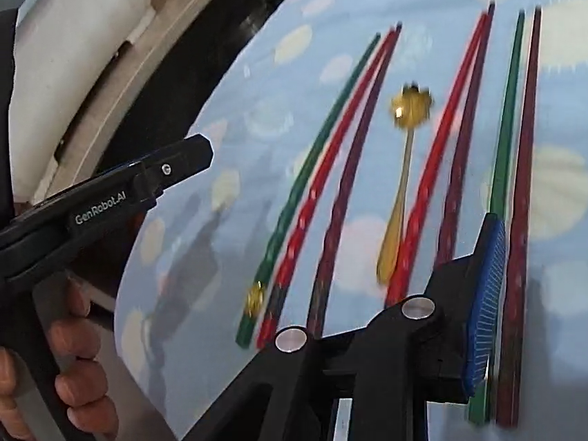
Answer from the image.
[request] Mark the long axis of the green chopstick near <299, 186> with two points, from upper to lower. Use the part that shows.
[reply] <379, 33> and <240, 346>
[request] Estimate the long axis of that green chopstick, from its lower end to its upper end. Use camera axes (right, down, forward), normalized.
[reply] (0.41, -0.89, 0.21)
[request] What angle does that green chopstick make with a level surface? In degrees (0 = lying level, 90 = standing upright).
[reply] 0 degrees
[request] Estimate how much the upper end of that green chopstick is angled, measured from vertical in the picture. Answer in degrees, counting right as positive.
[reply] 24
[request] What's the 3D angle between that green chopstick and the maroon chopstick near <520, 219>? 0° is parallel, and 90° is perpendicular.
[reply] 7 degrees
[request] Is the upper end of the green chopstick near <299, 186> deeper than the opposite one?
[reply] yes
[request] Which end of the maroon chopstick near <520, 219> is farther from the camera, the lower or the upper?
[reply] upper
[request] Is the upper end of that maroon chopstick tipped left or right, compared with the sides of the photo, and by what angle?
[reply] right by 4 degrees
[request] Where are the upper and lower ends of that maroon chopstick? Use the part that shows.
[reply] <538, 7> and <507, 428>
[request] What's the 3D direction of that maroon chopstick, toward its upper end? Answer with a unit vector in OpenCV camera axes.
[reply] (0.32, -0.90, 0.30)
